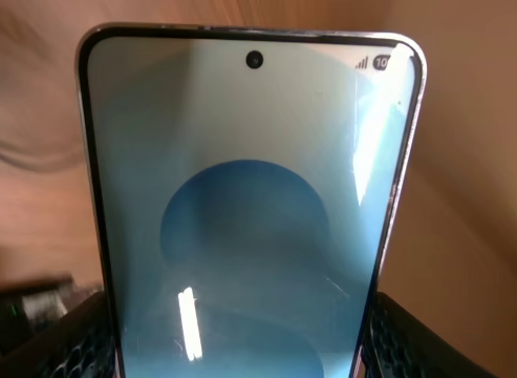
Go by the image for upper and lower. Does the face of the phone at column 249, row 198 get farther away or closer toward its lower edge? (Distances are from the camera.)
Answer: Farther away.
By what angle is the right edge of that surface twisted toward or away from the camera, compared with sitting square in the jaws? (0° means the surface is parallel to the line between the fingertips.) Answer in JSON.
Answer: {"direction": "away", "degrees": 3}
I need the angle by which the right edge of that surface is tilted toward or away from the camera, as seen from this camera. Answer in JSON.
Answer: {"direction": "away", "degrees": 4}
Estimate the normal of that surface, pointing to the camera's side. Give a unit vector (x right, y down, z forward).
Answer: (0.10, 0.36, -0.93)
